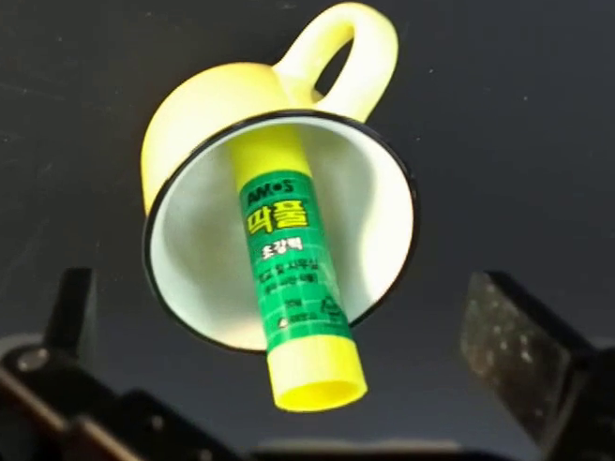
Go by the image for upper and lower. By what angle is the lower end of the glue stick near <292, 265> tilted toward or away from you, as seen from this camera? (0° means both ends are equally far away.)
Toward me by 25 degrees.

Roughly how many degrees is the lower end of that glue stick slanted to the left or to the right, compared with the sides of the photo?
To the right by 12 degrees.

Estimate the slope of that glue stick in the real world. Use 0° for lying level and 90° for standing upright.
57 degrees.

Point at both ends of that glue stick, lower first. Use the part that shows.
<324, 410> and <262, 127>

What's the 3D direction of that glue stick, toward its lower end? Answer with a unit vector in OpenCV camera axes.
[0.20, 0.87, -0.45]

